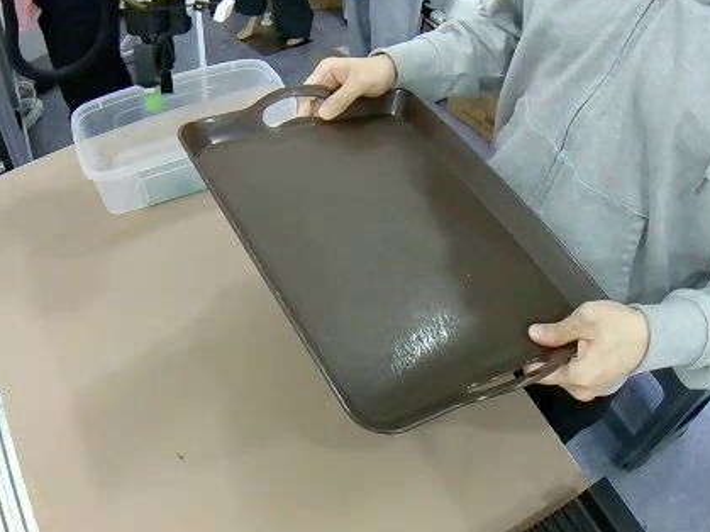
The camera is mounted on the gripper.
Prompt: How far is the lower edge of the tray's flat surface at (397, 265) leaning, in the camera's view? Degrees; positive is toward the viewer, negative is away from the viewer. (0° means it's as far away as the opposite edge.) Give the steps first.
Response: Normal (right, down, forward): [0.17, -0.66, -0.73]
Result: 42

